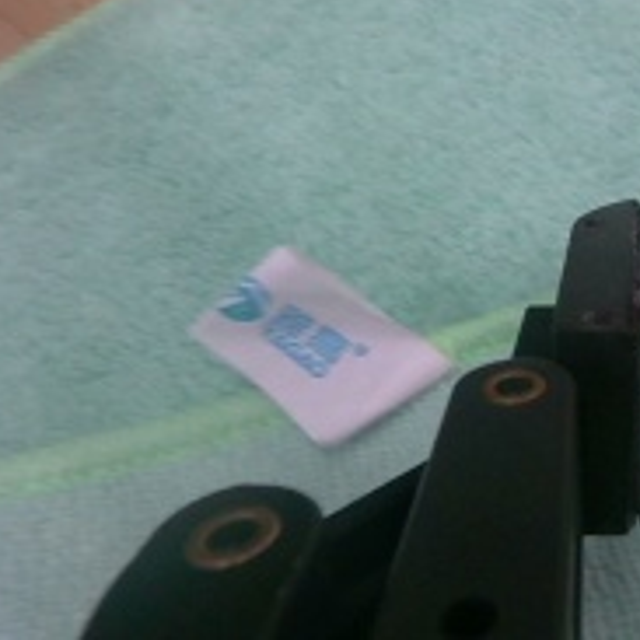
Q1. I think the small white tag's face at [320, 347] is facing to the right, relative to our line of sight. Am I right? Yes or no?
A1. No

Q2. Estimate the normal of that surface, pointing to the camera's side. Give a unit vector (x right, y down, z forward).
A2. (-0.43, -0.30, -0.85)

